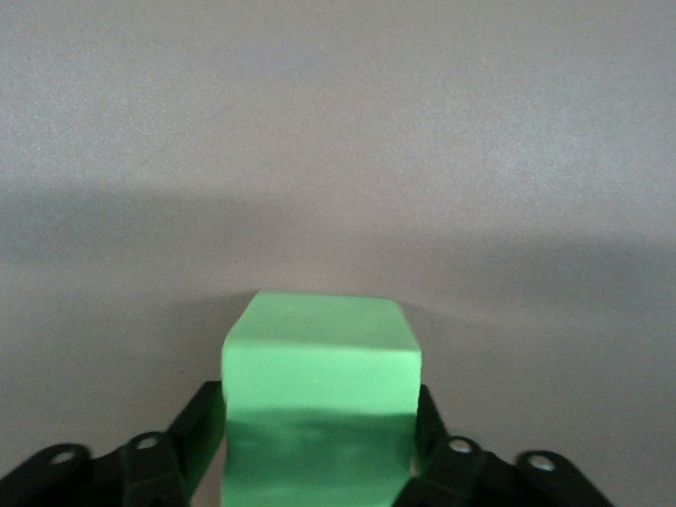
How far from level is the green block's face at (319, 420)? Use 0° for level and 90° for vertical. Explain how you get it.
Normal (right, down, forward): (0.04, 0.07, -1.00)
Up: (0.05, 0.15, -0.99)
Result: 5 degrees
